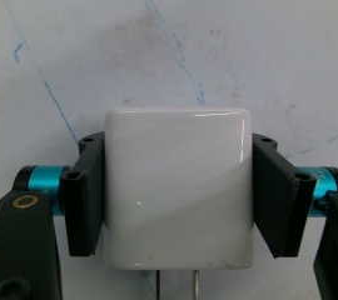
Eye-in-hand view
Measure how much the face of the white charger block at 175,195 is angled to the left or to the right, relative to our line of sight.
To the right by 4 degrees.
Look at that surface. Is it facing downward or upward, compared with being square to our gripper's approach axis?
Upward.
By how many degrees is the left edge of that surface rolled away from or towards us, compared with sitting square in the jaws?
Away from us by 1 degree.
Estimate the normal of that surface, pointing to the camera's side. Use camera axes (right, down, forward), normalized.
[0.05, 0.00, -1.00]
